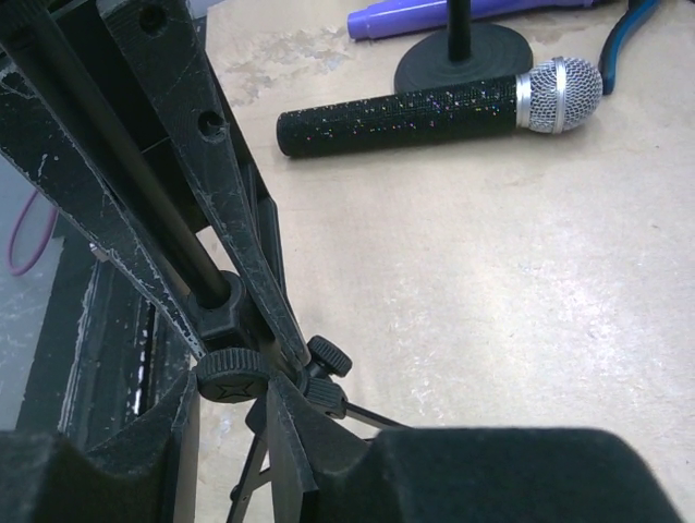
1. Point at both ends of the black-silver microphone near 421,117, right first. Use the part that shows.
601,91 and 277,138
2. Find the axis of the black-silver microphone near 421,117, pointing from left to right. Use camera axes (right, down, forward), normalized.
(0.96, -0.01, -0.26)
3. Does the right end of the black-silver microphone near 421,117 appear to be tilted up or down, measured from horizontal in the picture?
Up.
